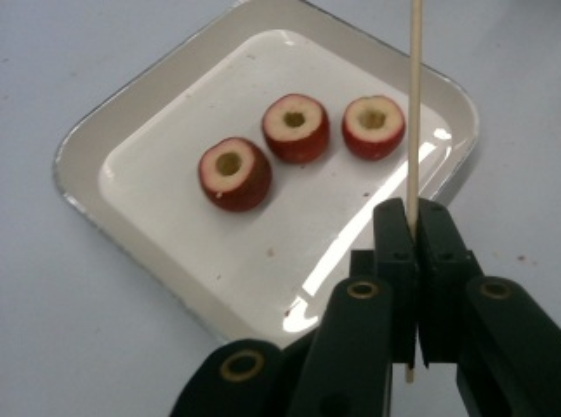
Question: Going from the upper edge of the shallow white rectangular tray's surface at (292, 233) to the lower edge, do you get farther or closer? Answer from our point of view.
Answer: closer

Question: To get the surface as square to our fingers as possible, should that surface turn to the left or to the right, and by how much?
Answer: 0 deg

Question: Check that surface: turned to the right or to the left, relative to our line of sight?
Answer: left

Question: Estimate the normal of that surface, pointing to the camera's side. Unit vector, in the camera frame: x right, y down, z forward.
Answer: (-0.21, -0.41, -0.89)

